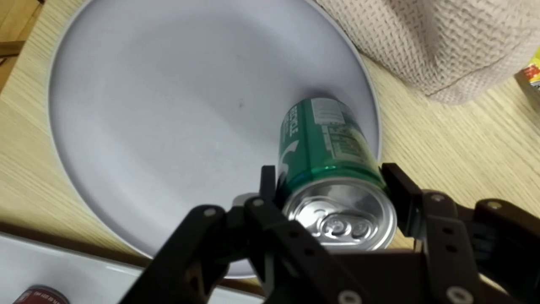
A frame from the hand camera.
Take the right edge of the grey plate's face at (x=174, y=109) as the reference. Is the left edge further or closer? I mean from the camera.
further
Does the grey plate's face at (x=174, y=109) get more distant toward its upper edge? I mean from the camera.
no
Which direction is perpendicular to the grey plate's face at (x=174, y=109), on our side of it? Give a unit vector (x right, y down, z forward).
(-0.10, 0.41, -0.91)
